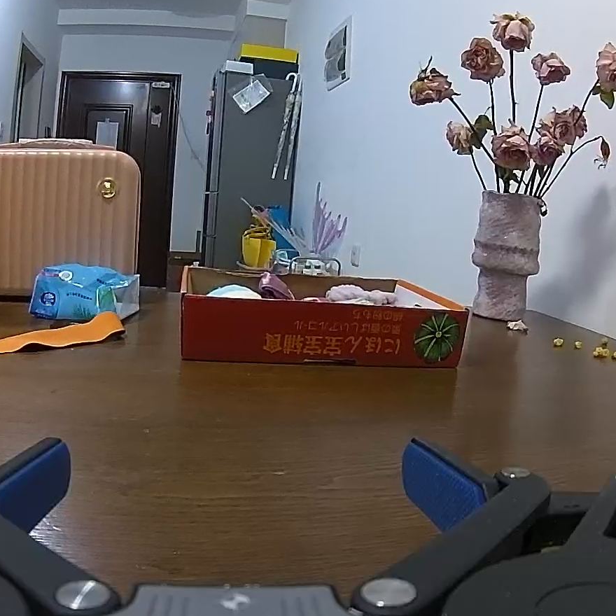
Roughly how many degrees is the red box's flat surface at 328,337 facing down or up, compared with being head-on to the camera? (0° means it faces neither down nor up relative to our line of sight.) 19 deg down
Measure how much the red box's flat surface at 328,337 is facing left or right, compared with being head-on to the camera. 15 deg right
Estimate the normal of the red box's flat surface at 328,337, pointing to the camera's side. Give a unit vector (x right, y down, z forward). [0.20, 0.27, -0.94]
